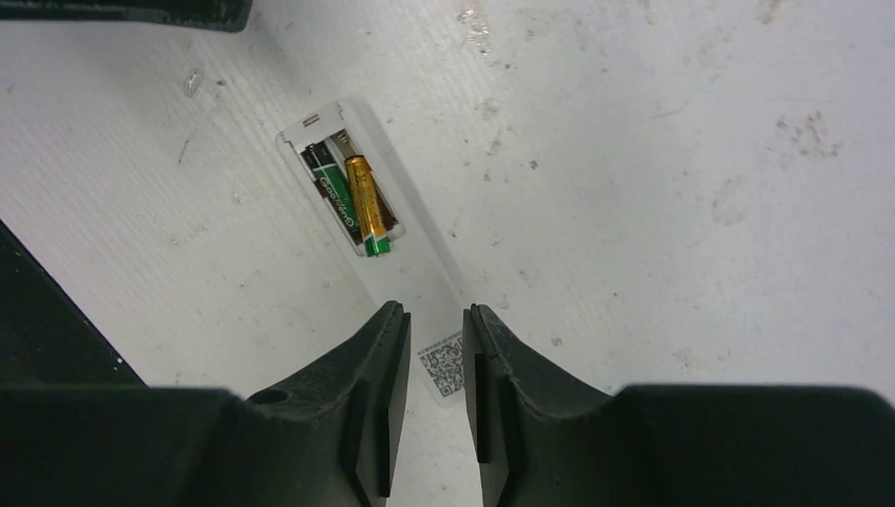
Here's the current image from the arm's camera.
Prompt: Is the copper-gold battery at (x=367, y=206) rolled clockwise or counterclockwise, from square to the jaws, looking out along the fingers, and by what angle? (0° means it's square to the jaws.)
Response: 15° counterclockwise

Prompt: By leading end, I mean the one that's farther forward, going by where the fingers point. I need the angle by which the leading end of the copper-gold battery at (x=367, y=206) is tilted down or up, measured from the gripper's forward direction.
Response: 54° up

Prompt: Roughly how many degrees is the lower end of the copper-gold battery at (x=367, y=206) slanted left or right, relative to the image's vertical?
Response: 14° right

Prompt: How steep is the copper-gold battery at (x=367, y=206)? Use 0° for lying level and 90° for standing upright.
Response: 4°

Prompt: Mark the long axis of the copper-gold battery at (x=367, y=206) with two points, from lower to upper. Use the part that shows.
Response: (x=379, y=255) and (x=354, y=155)

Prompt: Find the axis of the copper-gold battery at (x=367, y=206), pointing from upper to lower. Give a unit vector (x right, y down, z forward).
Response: (0.21, 0.95, 0.24)

